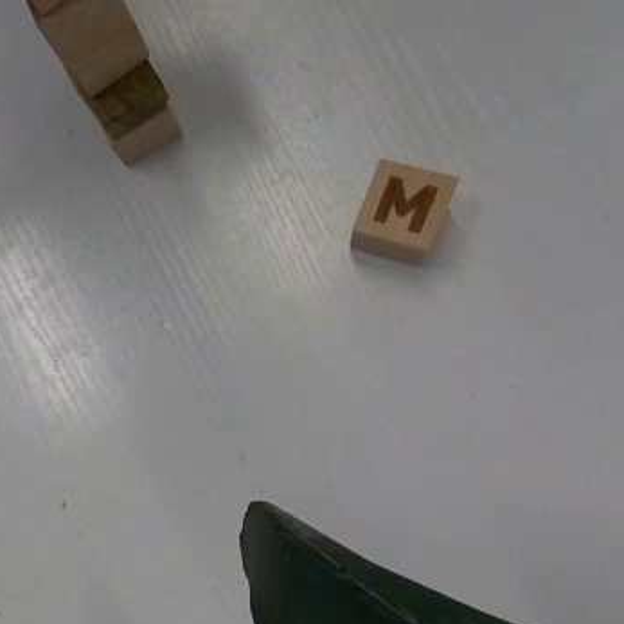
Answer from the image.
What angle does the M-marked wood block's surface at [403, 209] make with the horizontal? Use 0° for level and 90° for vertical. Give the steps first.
Normal (right, down, forward): x=-0.01, y=-0.14, z=-0.99
Up: x=-0.02, y=-0.14, z=-0.99
Result: 0 degrees
